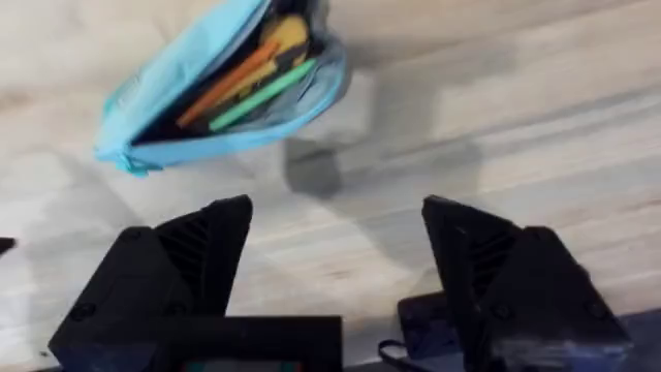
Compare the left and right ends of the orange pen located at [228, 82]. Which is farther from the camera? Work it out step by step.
Ends: right [278, 41]; left [178, 124]
Axis, left to right (right, down, forward): [0.79, -0.59, -0.16]
Result: the left end
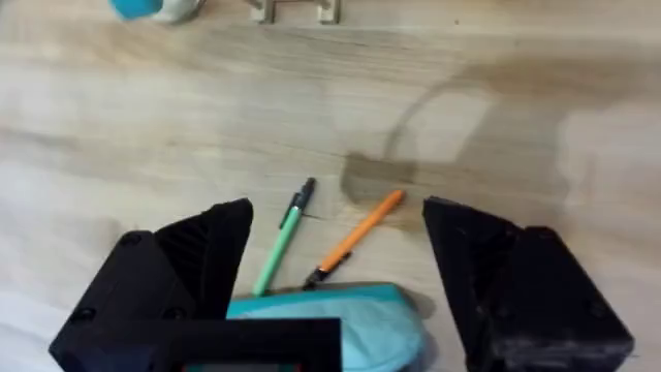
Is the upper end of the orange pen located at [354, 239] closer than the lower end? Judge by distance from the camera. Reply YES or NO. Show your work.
Ends: upper [401, 190]; lower [305, 289]
Axis, lower to upper (right, down, forward): [0.64, -0.72, -0.28]
Result: YES
